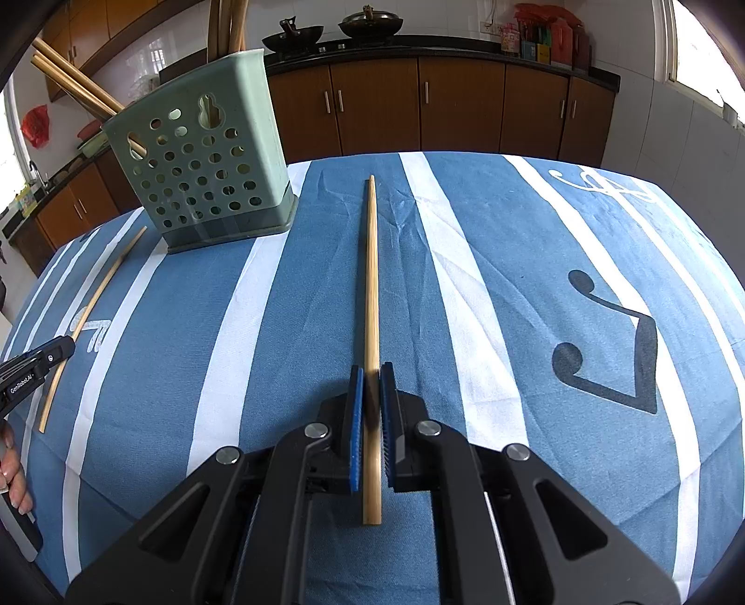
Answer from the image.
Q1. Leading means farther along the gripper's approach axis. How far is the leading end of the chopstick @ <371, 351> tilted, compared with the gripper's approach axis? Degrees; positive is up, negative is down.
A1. 36

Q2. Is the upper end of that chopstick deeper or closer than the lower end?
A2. deeper

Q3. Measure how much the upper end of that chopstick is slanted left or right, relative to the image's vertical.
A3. 0 deg

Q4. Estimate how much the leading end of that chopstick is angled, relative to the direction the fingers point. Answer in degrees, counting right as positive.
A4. 0

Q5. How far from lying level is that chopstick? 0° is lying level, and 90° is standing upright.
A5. 1 deg

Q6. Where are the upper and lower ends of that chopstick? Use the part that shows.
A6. <372, 175> and <371, 524>

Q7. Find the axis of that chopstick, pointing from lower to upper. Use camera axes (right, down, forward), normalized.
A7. (0.00, -0.77, 0.64)

